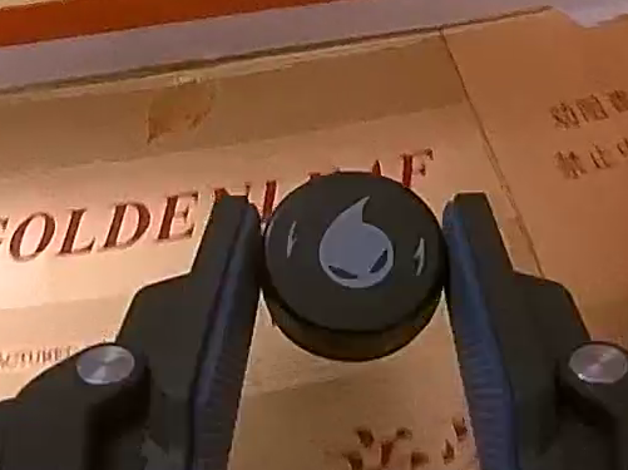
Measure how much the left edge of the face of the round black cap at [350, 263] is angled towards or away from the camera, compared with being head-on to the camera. Away by 2 deg
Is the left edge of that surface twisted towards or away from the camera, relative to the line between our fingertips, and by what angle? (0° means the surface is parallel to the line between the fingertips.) Away by 3 deg
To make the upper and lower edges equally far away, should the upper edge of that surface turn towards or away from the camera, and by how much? Turn it towards the camera by 17 deg
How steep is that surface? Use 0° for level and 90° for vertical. 9 deg
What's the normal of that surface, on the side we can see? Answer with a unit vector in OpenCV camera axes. (-0.08, -0.33, -0.94)
